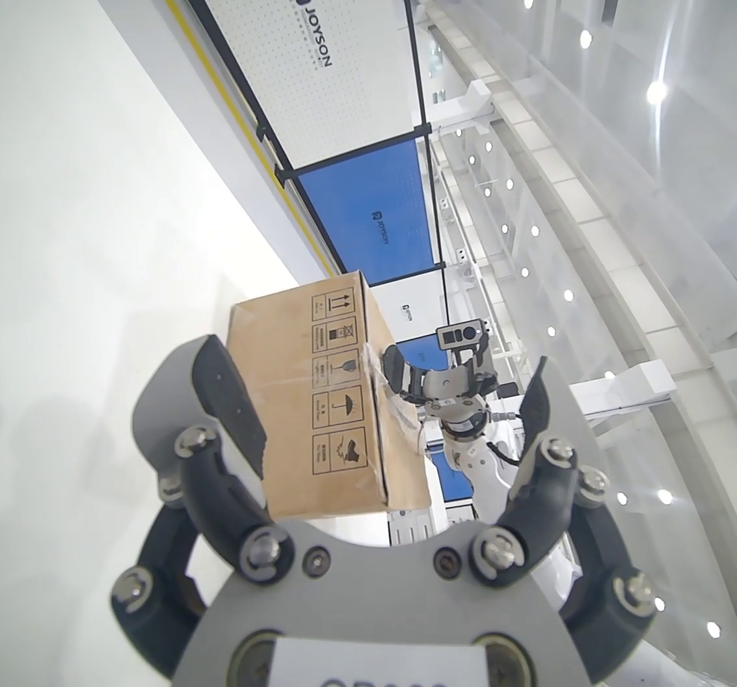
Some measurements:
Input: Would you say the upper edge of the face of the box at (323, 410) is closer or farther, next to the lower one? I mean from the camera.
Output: Farther.
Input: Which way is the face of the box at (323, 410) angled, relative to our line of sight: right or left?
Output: Left.
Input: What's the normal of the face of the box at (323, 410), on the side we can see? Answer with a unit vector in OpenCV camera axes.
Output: (-0.22, -0.42, -0.88)
